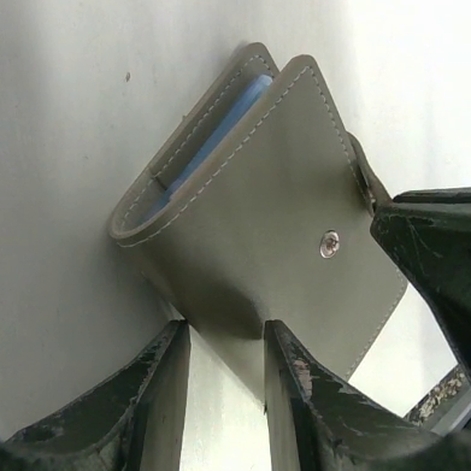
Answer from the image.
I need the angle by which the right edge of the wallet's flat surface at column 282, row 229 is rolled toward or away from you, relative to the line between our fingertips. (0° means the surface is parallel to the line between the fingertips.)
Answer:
away from me by 37°
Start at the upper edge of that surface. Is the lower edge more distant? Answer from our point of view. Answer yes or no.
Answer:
yes
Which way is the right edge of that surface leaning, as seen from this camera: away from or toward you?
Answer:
away from me
